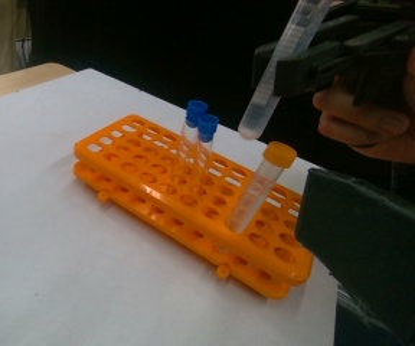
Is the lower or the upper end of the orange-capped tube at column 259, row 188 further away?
lower
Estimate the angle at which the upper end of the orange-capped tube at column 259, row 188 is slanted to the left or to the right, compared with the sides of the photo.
right by 33 degrees
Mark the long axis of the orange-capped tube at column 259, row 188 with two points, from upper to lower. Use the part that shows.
column 287, row 145 and column 232, row 229
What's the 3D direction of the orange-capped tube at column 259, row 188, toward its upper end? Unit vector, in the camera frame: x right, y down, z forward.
(0.36, -0.77, -0.53)
